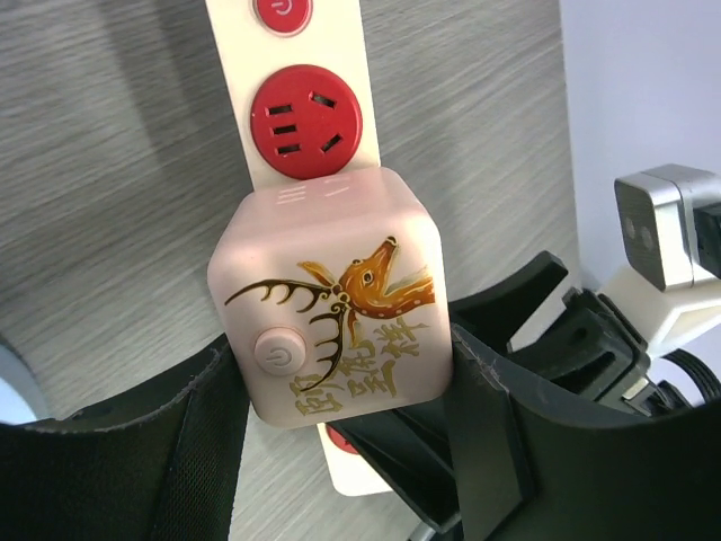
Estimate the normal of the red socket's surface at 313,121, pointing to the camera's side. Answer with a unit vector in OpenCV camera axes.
[0.02, 0.43, -0.90]

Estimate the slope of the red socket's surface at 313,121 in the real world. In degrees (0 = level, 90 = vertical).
40°.

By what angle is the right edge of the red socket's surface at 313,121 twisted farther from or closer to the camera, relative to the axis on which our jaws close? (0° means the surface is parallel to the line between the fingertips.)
Farther by 1°.

